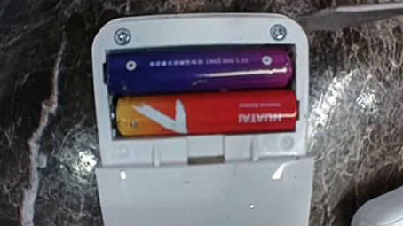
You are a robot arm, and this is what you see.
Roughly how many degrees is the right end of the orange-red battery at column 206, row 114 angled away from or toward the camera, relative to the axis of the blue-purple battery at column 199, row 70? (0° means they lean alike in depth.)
toward by 1°
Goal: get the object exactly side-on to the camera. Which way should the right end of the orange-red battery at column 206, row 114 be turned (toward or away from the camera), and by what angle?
turn it toward the camera by 4°
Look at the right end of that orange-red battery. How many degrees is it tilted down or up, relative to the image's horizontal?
up by 3°
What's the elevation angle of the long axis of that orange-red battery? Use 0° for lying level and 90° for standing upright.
0°
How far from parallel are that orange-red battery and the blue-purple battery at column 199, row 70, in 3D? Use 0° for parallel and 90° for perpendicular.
1°
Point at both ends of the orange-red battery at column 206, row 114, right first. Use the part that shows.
column 297, row 110 and column 115, row 118
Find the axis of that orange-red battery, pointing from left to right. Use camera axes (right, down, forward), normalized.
x=1.00, y=-0.05, z=0.04
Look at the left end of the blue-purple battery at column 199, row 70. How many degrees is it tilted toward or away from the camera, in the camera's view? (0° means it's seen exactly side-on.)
toward by 4°
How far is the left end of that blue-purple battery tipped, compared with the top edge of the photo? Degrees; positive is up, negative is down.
-2
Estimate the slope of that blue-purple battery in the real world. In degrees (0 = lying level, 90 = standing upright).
1°
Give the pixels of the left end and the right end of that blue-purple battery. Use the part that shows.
column 105, row 76 and column 292, row 68
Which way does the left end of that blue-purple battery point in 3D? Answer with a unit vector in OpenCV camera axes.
x=-1.00, y=0.05, z=-0.07
